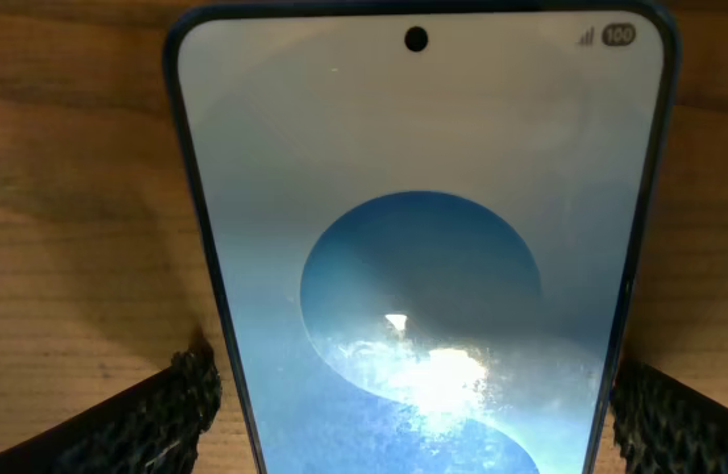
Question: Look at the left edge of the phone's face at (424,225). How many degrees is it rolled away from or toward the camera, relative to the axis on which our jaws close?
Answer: 0 degrees

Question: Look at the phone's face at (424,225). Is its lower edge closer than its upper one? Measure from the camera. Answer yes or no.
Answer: no

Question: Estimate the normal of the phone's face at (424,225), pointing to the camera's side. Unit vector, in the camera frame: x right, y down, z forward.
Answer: (-0.11, 0.39, -0.92)

